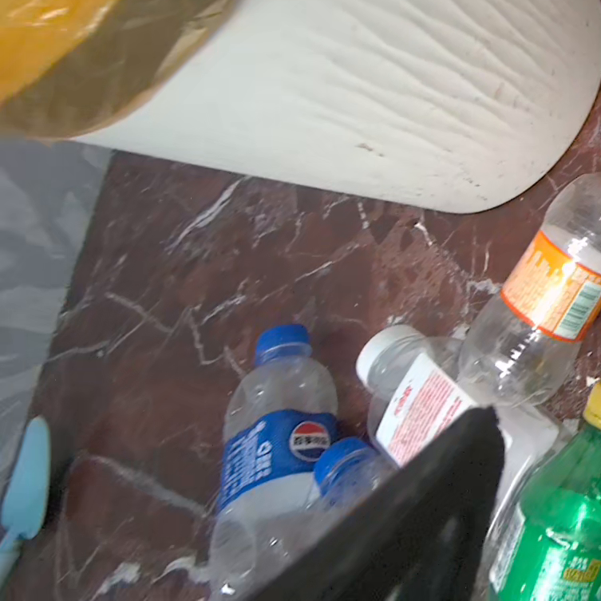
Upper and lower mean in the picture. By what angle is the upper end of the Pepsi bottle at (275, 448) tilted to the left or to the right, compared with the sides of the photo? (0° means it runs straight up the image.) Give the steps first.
Ends: upper (299, 324); lower (247, 595)
Result: Right by 11°.

